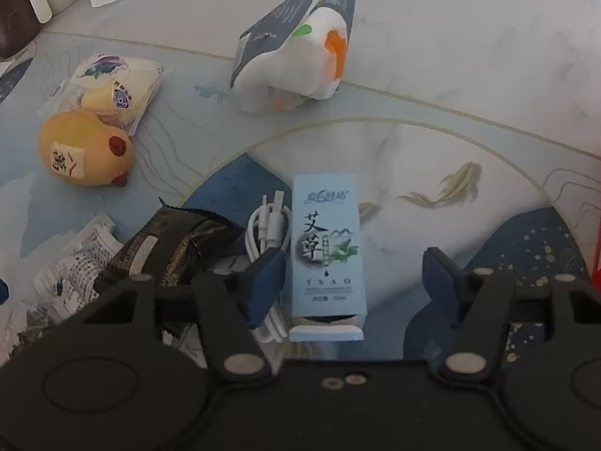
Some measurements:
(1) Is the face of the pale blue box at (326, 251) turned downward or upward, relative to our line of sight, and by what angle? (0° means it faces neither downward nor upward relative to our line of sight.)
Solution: 24° upward
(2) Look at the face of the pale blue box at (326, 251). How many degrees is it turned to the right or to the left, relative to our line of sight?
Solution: 5° to the left
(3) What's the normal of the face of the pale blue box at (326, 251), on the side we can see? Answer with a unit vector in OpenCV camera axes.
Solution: [-0.14, -0.47, -0.87]
